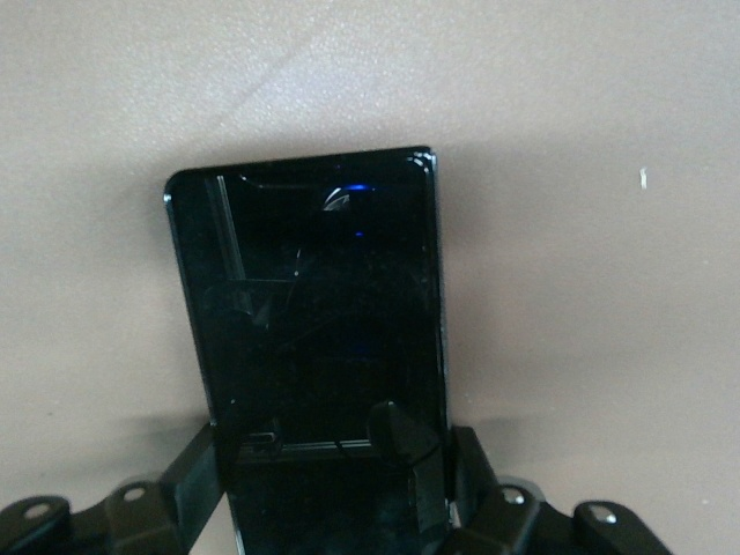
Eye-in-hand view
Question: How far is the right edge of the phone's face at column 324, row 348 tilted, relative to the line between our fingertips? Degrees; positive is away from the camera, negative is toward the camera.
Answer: 0

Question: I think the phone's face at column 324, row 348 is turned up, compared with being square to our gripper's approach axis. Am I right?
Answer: no

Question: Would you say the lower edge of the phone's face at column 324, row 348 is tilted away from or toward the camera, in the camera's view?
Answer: away from the camera

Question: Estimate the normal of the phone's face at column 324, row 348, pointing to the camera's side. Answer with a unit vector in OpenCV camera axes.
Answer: [0.00, 0.25, -0.97]

